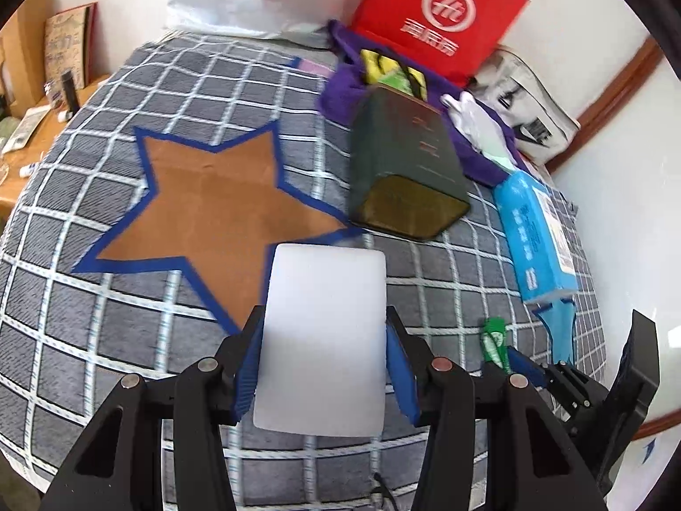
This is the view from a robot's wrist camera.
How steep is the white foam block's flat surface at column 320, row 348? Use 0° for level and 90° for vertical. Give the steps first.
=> Normal (right, down, forward): (0.08, -0.37, -0.93)
Up: (0.40, -0.38, -0.83)
Result: 19 degrees
